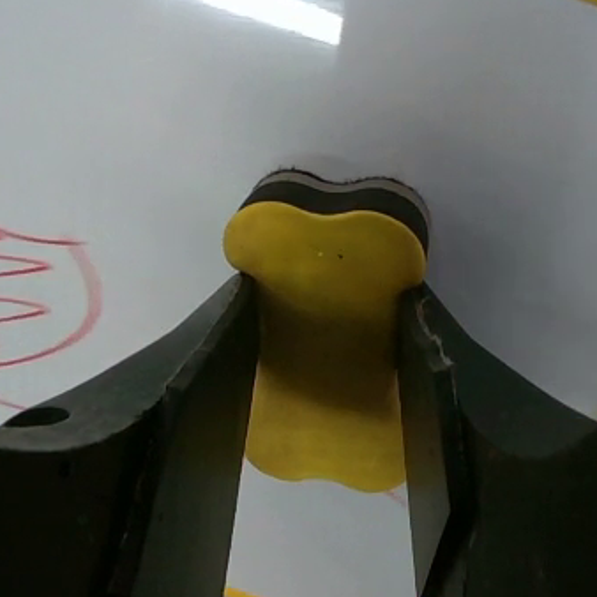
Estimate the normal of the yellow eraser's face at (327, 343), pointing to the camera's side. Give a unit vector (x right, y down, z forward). (-0.22, 0.54, -0.81)
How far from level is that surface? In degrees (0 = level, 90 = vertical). 21 degrees
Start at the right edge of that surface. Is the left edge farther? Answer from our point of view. Yes
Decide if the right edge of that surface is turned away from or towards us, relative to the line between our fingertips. Towards
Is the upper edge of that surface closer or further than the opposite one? Closer
